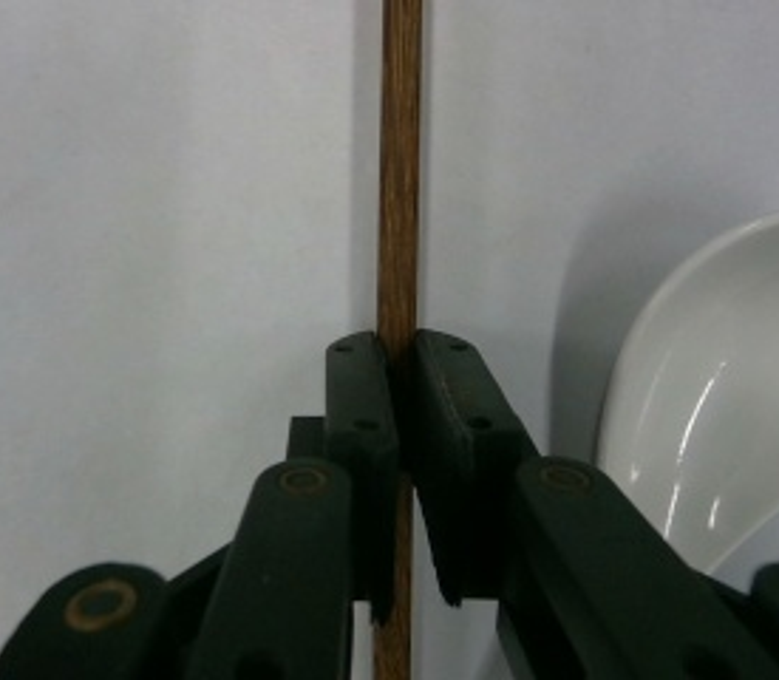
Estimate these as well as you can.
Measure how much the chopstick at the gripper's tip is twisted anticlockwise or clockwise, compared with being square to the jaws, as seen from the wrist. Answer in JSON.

{"direction": "none", "degrees": 0}

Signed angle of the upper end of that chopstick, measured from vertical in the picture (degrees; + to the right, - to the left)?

1

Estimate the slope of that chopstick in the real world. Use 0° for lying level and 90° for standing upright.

0 degrees

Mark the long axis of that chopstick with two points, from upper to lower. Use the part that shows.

(402, 0) and (396, 366)

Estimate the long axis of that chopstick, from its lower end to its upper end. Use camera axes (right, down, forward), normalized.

(0.01, -0.99, -0.14)

